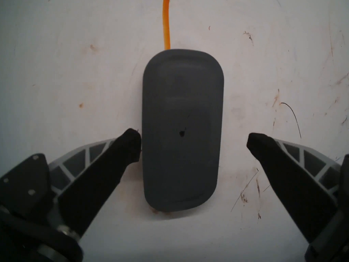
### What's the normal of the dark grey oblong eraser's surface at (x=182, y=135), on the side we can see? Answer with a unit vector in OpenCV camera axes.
x=0.20, y=0.34, z=-0.92

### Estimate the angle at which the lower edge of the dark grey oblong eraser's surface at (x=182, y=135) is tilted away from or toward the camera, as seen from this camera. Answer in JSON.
{"direction": "away", "degrees": 22}

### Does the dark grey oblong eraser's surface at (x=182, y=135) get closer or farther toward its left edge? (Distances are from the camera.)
Closer.

